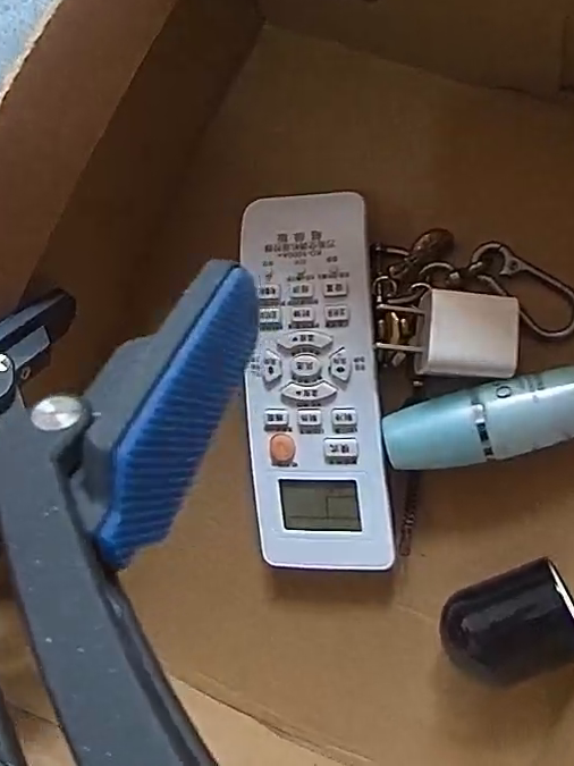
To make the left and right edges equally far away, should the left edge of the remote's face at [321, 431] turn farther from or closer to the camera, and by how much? Turn it closer to the camera by 18 deg
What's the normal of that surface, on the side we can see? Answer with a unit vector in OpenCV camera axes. x=-0.34, y=0.01, z=-0.94
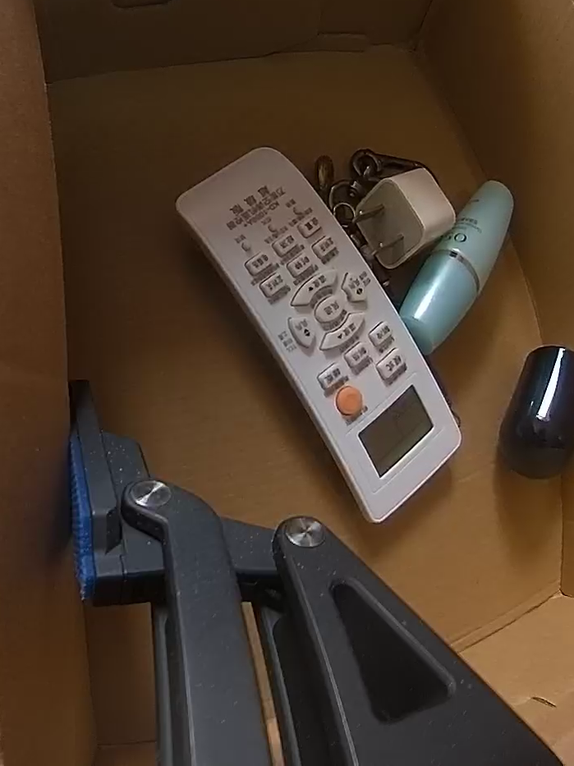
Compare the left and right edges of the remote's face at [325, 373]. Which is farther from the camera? Right
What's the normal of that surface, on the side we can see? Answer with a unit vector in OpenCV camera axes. x=0.31, y=-0.06, z=-0.95
